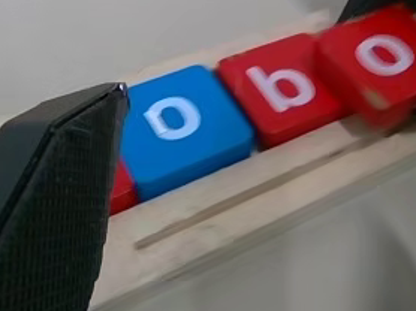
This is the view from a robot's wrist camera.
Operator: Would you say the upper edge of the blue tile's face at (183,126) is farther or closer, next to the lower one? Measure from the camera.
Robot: farther
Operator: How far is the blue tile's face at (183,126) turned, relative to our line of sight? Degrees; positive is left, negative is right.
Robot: 3
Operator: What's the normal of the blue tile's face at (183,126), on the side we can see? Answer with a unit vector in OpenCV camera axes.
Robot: [-0.02, -0.63, -0.77]
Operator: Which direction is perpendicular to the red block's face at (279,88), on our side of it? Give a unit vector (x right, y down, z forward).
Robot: [-0.02, -0.58, -0.81]
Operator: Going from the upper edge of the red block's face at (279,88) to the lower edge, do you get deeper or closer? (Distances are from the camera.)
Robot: closer
